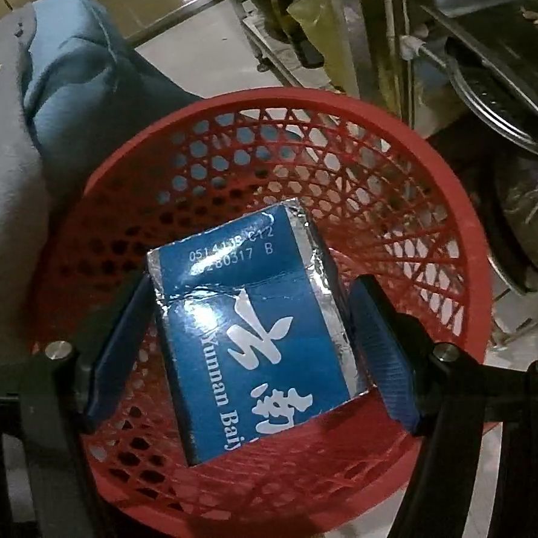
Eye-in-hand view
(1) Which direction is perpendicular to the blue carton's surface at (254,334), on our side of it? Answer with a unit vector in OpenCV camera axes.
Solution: [-0.08, -0.33, -0.94]
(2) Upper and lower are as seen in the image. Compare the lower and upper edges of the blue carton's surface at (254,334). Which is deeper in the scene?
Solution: upper
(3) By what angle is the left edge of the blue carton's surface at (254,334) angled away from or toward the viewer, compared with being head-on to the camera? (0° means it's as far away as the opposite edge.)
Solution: 7 degrees away
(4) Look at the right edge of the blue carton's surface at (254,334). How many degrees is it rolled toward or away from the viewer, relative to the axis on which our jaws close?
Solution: 8 degrees toward
